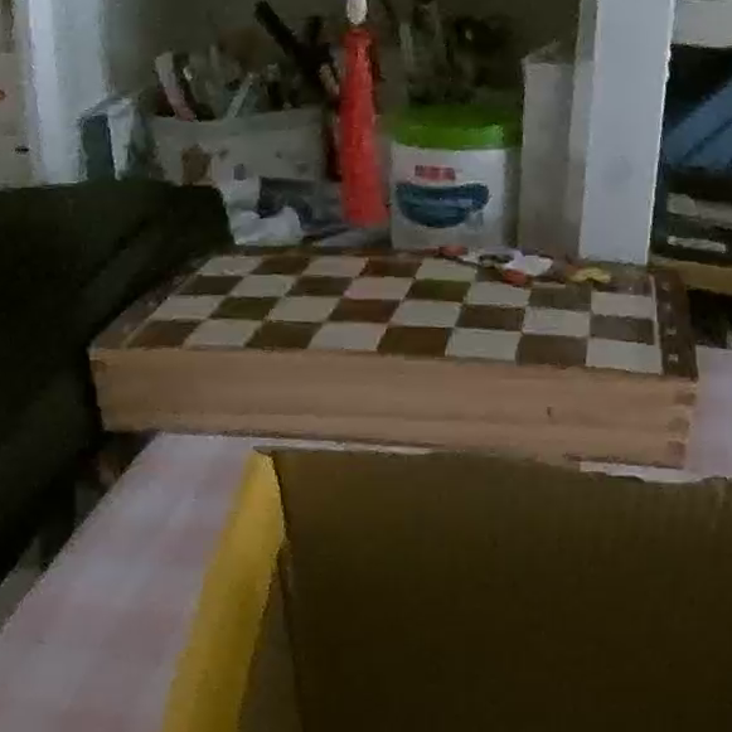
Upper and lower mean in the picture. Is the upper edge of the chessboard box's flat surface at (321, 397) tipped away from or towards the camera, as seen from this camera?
Towards the camera.
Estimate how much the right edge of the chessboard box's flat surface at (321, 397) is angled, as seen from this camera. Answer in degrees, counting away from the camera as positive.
-18
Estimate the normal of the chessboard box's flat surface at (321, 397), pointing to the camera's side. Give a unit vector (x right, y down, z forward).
x=-0.26, y=0.35, z=-0.90
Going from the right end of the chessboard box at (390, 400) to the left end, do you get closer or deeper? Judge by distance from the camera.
Deeper.
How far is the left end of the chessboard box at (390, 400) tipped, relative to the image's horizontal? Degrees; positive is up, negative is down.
5
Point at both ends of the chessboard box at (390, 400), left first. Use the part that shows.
(89, 382) and (692, 434)
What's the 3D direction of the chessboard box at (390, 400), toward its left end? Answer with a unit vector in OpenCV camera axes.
x=-0.97, y=-0.09, z=0.22
